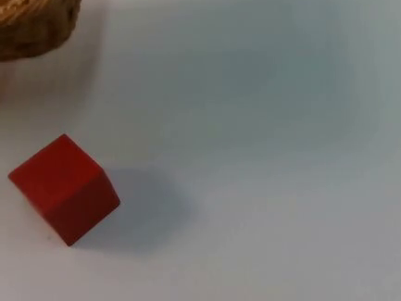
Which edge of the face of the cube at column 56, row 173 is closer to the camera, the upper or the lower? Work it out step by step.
Normal (right, down, forward): [-0.16, -0.53, -0.83]
Result: lower
